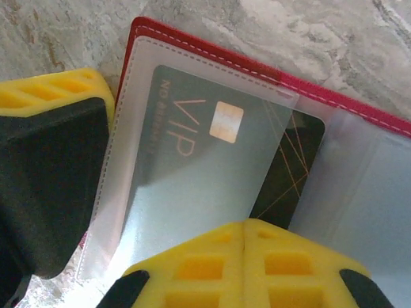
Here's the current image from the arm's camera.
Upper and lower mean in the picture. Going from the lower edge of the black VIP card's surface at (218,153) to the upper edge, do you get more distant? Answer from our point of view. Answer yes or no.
no

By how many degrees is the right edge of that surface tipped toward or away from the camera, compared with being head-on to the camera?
toward the camera by 25°

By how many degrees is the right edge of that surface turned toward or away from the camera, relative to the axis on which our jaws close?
toward the camera by 20°

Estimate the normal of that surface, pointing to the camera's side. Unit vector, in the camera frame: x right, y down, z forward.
[-0.45, 0.24, -0.86]

